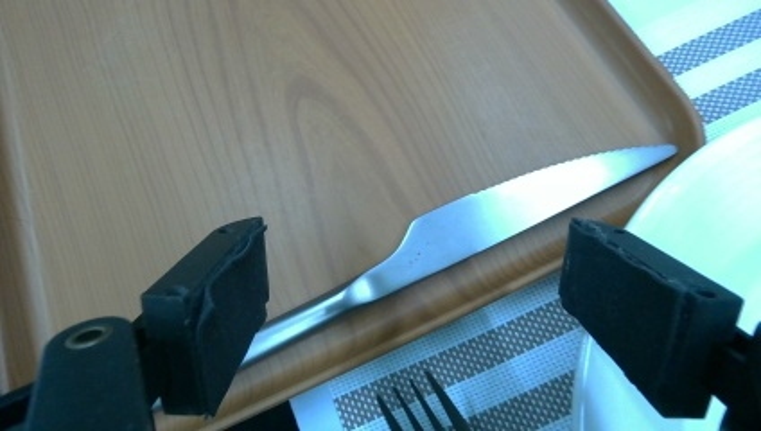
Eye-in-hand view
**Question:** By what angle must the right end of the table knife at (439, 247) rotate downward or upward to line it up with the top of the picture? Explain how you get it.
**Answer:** Ends: right (663, 128); left (238, 353)
Result: turn it down by 28°

